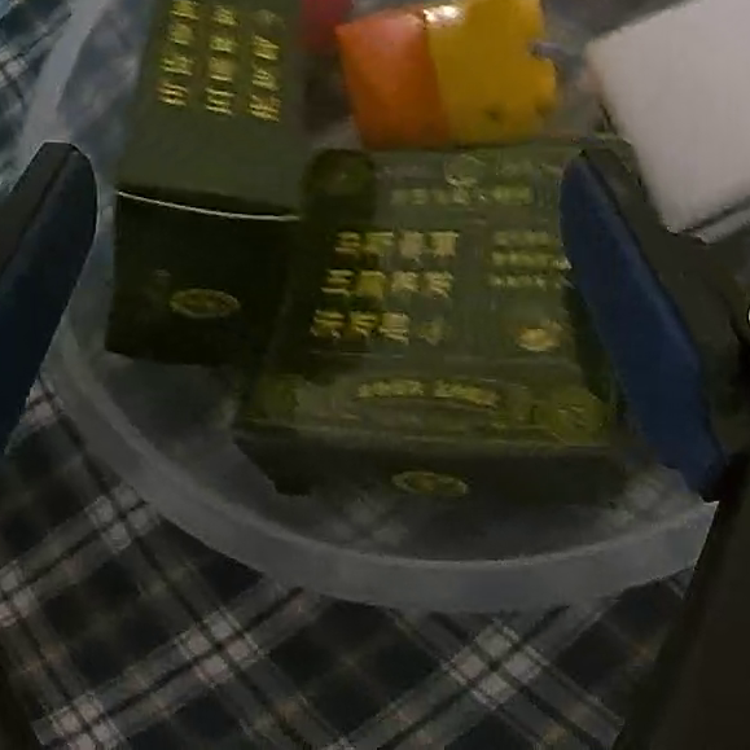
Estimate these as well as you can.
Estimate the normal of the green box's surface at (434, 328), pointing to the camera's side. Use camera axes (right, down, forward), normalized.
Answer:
(-0.23, -0.37, -0.90)
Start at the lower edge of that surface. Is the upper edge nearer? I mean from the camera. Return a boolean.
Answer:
false
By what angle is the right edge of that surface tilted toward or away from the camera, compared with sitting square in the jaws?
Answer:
17° toward
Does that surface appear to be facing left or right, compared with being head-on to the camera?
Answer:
left
